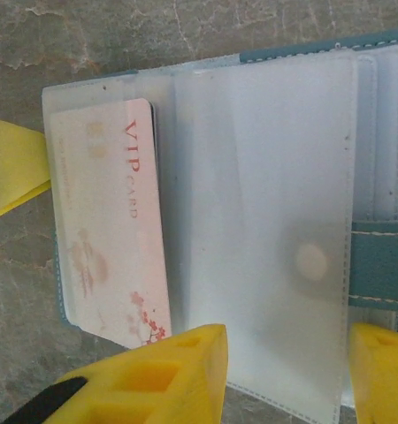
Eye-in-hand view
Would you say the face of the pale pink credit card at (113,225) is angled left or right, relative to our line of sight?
Left.
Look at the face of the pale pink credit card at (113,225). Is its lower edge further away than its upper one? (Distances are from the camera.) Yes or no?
Yes.
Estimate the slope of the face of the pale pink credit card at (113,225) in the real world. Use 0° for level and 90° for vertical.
2 degrees.
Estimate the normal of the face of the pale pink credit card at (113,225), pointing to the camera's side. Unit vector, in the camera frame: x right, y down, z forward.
(-0.66, 0.16, -0.73)
